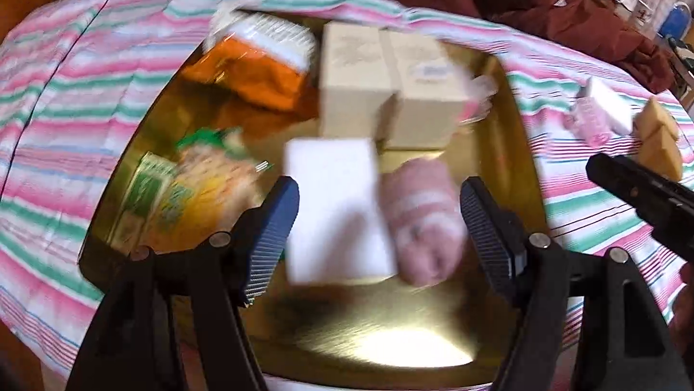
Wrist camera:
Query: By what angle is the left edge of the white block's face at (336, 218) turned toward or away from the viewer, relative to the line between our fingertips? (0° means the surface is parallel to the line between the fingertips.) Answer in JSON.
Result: {"direction": "toward", "degrees": 9}
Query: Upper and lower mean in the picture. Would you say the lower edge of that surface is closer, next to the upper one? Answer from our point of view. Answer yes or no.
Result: yes
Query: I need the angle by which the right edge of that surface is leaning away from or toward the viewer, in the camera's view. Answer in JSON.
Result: {"direction": "away", "degrees": 3}
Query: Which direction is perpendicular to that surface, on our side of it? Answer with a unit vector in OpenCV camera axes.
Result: x=0.09, y=-0.41, z=-0.91
